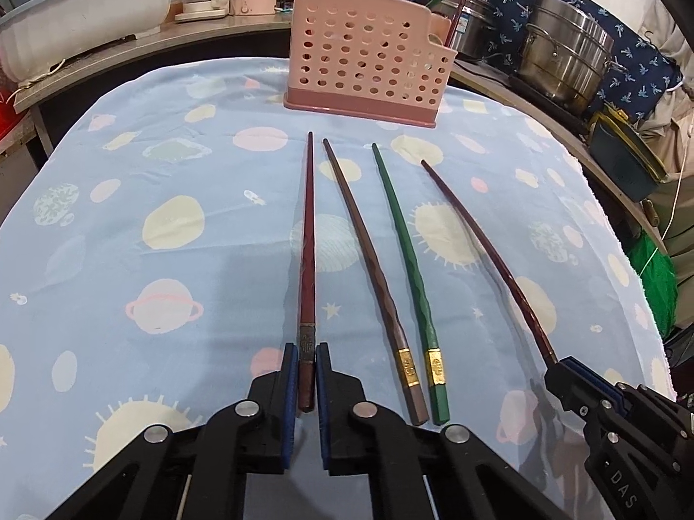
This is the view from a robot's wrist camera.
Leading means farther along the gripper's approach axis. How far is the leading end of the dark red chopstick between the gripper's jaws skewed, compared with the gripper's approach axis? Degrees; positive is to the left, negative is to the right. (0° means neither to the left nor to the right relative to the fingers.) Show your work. Ends: upper (310, 132); lower (305, 412)
Axis, lower to upper (right, down, forward): x=-0.07, y=-0.73, z=0.68
Fingers: x=-0.14, y=-0.22, z=0.97
Result: -1
